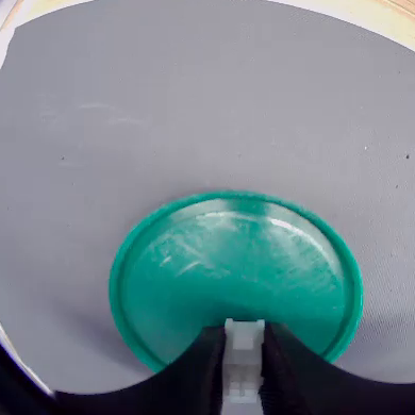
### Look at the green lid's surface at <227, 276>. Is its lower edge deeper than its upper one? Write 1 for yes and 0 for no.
1

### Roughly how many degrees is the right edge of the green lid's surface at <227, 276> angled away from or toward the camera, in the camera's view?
6 deg toward

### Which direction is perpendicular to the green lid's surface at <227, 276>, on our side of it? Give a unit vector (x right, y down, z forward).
x=-0.16, y=0.11, z=-0.98

